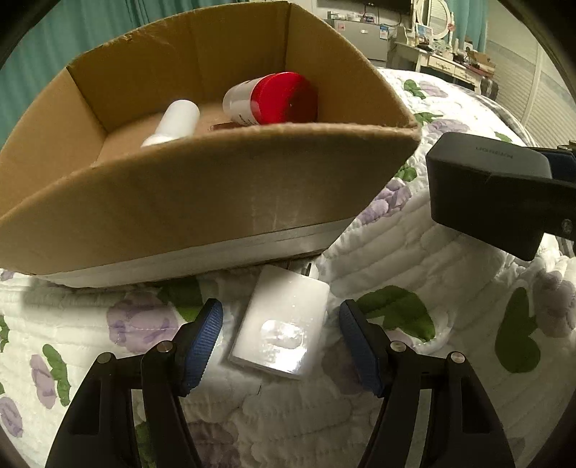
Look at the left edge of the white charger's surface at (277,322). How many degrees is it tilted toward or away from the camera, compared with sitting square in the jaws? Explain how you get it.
Normal (right, down, forward): (0.19, -0.61, -0.77)
Line between the fingertips: (1.00, 0.01, 0.05)
Result: Toward by 8 degrees
